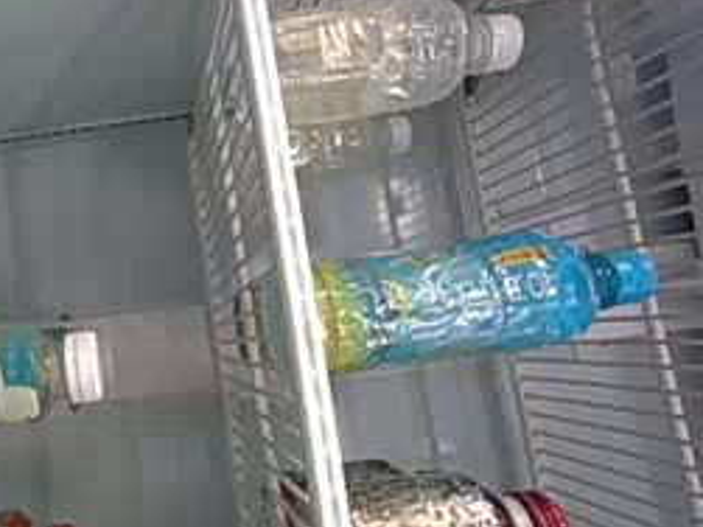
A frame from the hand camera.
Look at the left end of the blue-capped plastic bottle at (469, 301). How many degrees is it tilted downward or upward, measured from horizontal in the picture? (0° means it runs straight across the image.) 7° down.
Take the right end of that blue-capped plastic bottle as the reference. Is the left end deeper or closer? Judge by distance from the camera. Closer.
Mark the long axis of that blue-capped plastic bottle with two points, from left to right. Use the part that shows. (320, 319) and (659, 278)
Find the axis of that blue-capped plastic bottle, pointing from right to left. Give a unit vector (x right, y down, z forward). [-0.94, 0.12, -0.33]
